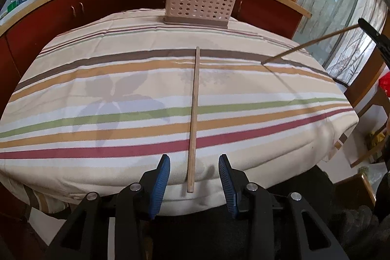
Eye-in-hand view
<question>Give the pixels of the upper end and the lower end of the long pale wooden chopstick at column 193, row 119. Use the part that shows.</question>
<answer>column 198, row 46 and column 189, row 192</answer>
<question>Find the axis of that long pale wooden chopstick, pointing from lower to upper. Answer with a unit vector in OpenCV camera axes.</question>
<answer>x=0.04, y=-0.85, z=0.52</answer>
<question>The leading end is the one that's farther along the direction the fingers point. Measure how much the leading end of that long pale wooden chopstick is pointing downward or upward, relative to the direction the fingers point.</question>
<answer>40° upward</answer>
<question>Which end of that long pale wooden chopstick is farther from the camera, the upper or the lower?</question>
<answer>the upper end</answer>
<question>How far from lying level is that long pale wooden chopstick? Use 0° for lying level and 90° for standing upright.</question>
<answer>0°</answer>
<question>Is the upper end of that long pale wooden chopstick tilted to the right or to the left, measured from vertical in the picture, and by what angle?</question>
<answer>3° to the right</answer>
